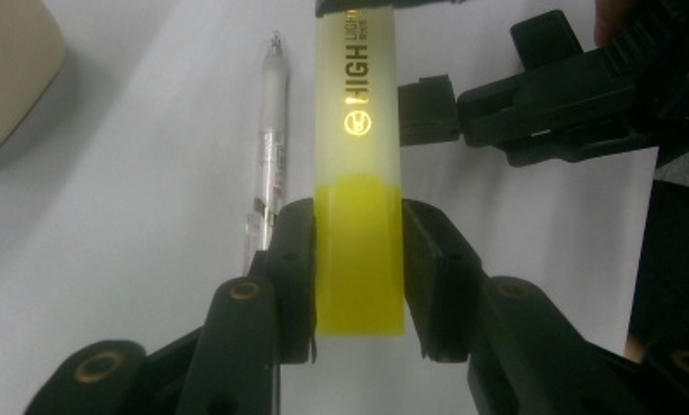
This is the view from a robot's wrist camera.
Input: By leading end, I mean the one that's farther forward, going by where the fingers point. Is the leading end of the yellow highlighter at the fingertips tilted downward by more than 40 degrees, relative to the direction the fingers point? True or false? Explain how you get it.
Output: Ends: upper (356, 8); lower (360, 335)
Axis, lower to upper (right, down, forward): (0.00, -0.98, 0.21)
Fingers: (-0.06, -0.30, 0.95)
Result: false
